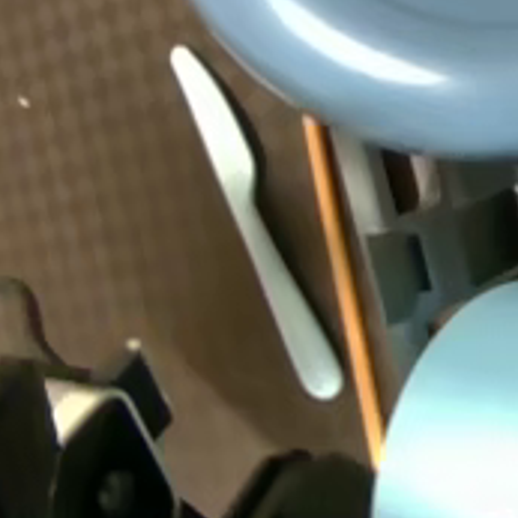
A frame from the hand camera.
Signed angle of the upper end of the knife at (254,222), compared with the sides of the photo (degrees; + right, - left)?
-22
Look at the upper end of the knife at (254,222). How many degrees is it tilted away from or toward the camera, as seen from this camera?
5 degrees away
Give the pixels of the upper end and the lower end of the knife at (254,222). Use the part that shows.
(183,44) and (326,400)
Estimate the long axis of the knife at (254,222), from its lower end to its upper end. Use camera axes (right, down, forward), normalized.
x=-0.38, y=-0.92, z=0.04
